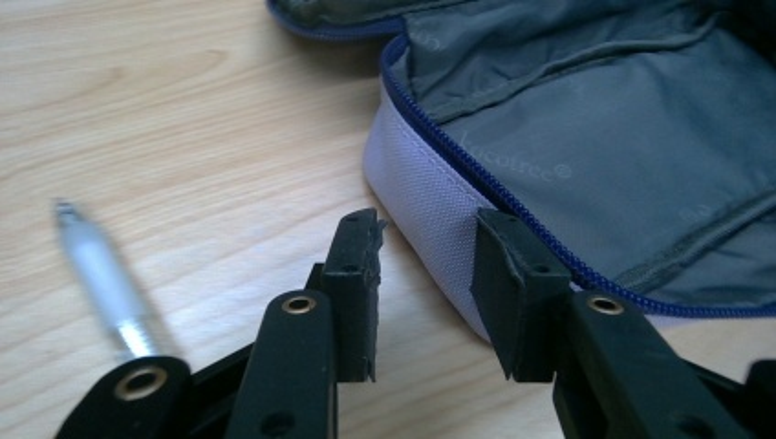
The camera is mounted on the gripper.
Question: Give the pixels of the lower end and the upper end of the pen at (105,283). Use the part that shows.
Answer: (148,360) and (60,201)

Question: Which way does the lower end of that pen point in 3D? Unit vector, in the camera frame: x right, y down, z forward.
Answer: (0.64, 0.70, -0.31)

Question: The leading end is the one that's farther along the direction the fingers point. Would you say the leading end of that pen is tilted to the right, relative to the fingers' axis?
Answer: No

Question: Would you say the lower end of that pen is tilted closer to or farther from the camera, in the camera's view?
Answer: Closer to the camera

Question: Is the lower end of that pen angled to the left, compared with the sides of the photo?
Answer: No

